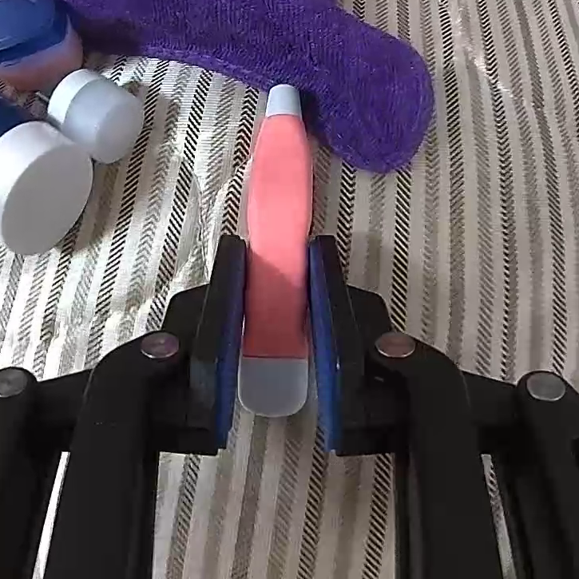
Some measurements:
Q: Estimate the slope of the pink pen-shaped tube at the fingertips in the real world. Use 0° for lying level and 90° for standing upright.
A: 2 degrees
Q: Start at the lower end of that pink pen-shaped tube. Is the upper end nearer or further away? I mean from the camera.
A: further away
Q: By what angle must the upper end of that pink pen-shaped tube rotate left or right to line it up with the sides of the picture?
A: turn it 2 degrees left
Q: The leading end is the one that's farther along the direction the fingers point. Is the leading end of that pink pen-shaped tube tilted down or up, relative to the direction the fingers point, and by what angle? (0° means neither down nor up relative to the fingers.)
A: 44 degrees up
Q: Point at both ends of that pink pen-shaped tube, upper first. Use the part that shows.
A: [284, 85] and [271, 417]
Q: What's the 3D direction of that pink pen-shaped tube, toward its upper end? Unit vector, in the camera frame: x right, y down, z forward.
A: (0.03, -0.98, 0.21)
